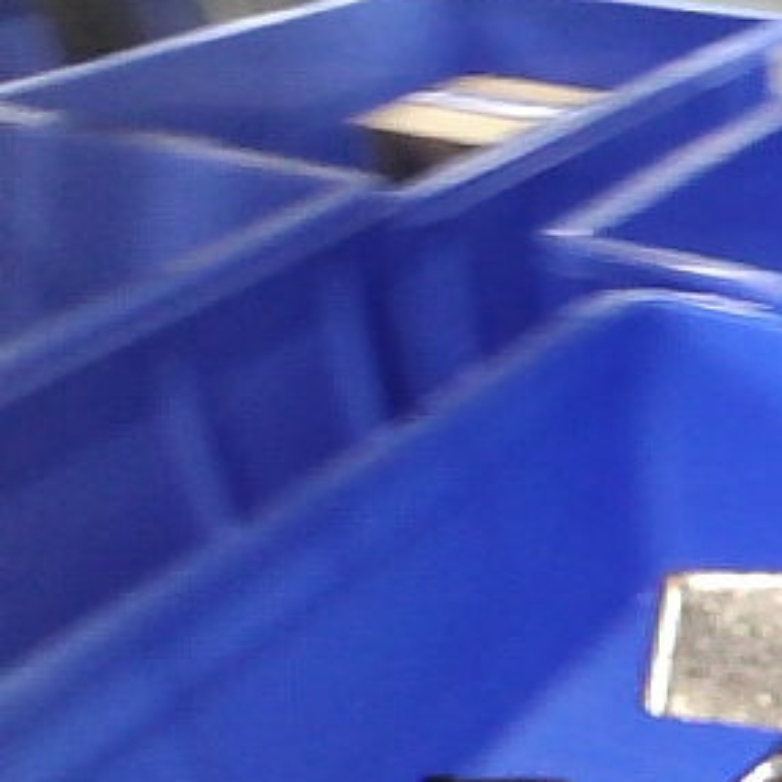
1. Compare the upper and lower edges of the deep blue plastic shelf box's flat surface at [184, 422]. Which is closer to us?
The upper edge.
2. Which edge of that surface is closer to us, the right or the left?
The left edge.
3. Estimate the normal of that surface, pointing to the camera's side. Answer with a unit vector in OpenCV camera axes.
x=0.75, y=0.24, z=-0.62
